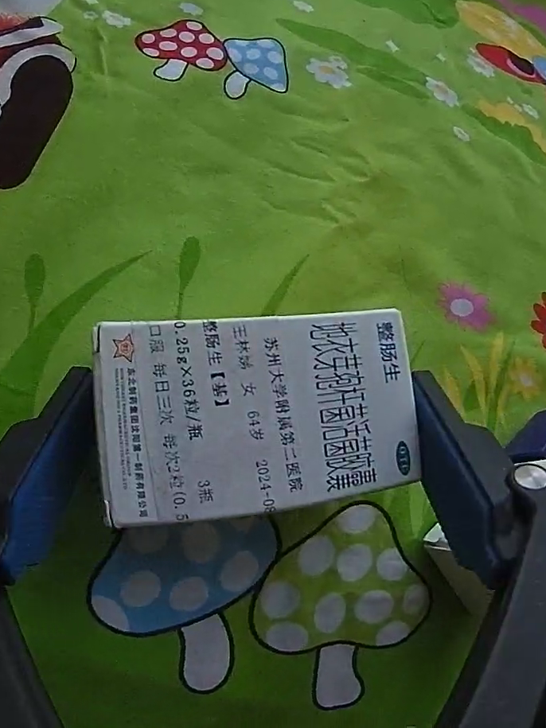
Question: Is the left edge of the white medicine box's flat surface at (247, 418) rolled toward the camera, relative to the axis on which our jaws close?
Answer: Yes.

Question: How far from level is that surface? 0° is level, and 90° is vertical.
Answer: 5 degrees.

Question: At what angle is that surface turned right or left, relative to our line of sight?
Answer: Right by 13 degrees.

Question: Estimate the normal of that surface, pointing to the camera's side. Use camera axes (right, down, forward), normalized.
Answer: (0.27, -0.13, -0.96)

